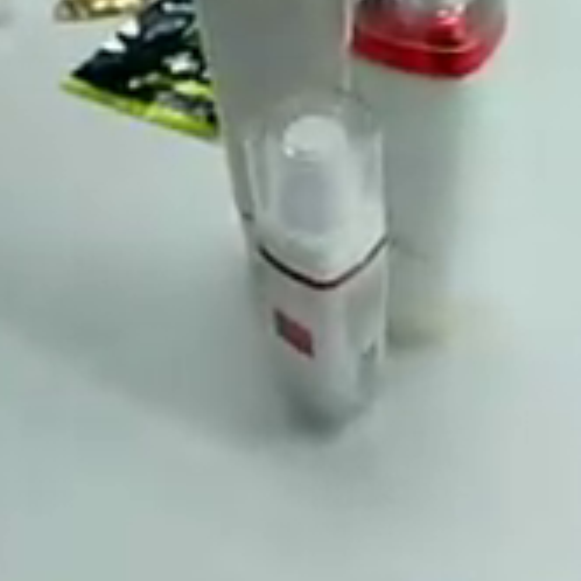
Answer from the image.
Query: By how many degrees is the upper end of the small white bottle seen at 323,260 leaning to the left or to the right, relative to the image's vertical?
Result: left by 3°
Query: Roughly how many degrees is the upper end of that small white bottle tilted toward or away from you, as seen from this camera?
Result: toward by 47°
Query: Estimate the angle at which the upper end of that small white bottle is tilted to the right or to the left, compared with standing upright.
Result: 0°
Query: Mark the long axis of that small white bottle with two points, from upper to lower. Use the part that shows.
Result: 313,97 and 329,421
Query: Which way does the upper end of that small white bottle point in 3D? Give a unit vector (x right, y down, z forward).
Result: x=-0.06, y=-0.69, z=-0.72
